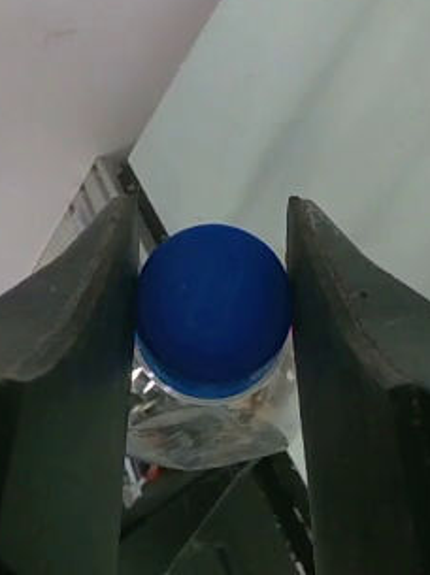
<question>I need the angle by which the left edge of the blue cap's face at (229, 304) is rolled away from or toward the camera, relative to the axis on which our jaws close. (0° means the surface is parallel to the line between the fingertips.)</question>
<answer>1 degree toward</answer>
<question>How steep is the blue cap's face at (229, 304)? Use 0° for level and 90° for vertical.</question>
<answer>51 degrees</answer>
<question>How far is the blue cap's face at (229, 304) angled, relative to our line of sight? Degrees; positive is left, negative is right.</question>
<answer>-1</answer>
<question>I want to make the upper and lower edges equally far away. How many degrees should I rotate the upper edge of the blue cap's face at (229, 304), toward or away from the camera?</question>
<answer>turn it 19 degrees toward the camera</answer>
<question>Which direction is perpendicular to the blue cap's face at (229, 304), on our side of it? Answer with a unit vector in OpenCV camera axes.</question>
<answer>[0.00, -0.35, -0.94]</answer>
